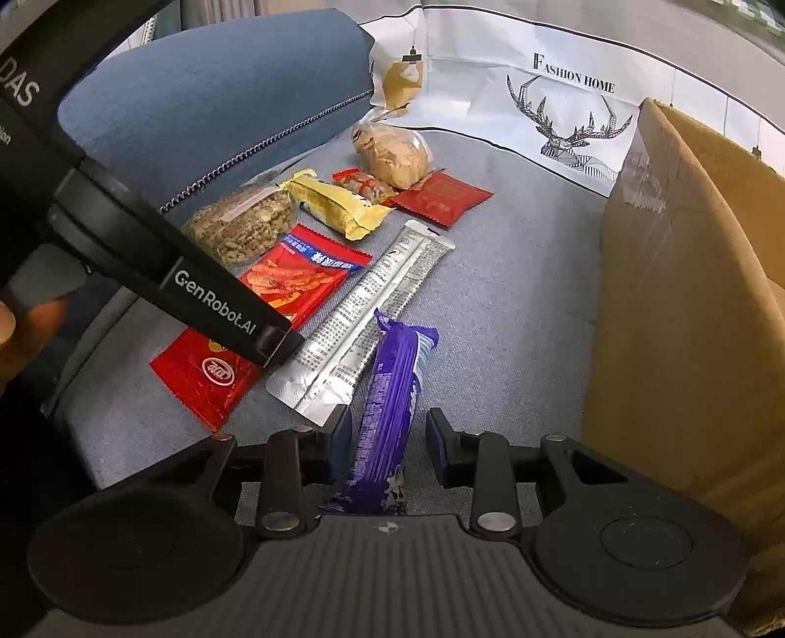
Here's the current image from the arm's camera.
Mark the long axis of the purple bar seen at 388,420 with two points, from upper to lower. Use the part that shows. 409,317 and 366,523
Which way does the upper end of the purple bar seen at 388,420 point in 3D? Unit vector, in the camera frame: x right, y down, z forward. (0.17, -0.73, 0.66)
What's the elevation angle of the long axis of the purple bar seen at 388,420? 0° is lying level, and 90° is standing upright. 3 degrees
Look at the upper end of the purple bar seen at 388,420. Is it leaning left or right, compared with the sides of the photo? right
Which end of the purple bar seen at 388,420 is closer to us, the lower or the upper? lower
